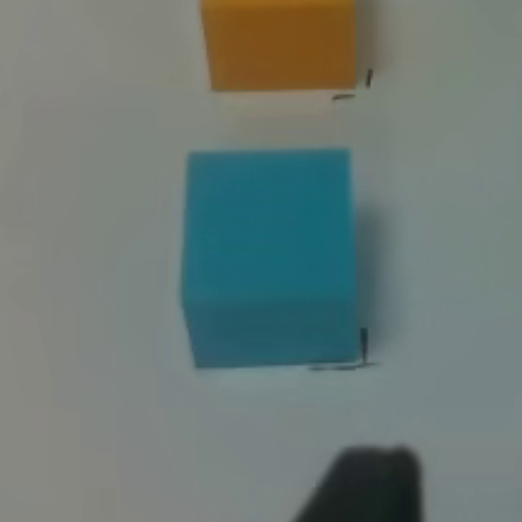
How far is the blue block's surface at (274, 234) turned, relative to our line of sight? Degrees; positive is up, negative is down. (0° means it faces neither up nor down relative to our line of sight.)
30

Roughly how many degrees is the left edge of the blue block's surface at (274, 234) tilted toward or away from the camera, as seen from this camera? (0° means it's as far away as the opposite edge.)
away by 3°

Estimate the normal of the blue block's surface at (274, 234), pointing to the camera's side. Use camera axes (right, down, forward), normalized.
[-0.06, -0.48, -0.88]

